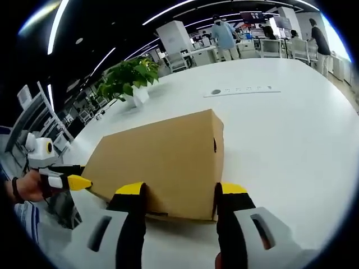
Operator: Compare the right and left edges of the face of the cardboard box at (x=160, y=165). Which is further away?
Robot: left
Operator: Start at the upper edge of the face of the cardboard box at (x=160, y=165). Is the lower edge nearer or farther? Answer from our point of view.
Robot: nearer
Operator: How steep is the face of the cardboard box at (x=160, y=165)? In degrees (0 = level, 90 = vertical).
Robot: 1 degree
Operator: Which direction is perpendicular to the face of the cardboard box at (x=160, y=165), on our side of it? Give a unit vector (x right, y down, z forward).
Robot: (-0.37, -0.69, -0.62)
